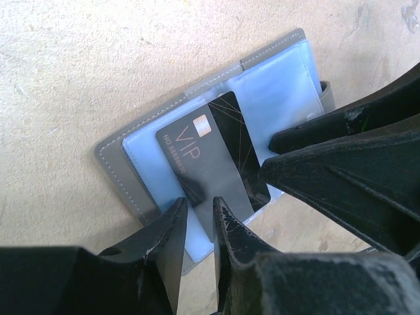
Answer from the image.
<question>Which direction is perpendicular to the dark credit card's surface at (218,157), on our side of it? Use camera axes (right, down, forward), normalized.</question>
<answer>(0.46, 0.21, -0.86)</answer>
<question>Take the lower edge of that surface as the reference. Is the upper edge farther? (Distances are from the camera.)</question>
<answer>no</answer>
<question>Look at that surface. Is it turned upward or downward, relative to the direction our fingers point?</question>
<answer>upward</answer>
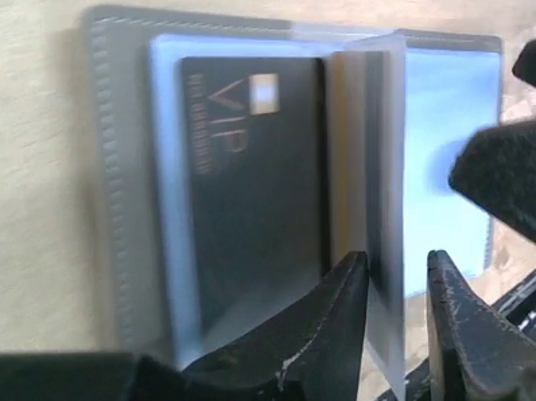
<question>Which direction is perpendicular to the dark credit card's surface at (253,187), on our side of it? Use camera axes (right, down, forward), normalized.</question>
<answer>(0.54, 0.21, -0.82)</answer>
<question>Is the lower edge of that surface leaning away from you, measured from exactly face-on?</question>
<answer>yes</answer>
